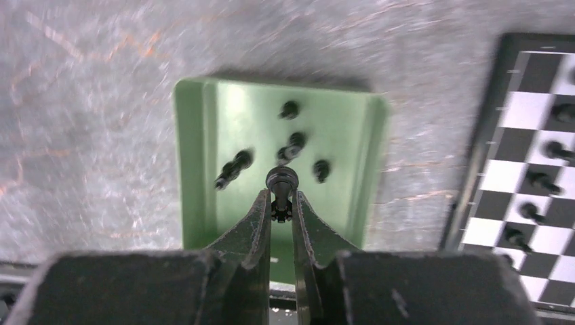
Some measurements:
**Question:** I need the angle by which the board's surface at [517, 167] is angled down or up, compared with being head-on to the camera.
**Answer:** 24° down

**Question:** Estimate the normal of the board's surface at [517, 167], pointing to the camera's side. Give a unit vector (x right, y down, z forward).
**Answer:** x=-0.14, y=0.34, z=-0.93

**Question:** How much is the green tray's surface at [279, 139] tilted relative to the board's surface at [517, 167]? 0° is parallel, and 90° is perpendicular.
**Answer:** 0°

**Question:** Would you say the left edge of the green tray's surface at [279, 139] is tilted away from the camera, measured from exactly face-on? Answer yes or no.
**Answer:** Yes

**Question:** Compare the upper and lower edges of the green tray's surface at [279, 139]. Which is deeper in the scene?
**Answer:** Lower

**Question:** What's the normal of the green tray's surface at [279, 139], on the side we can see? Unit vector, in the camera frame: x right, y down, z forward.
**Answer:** x=-0.13, y=0.35, z=-0.93

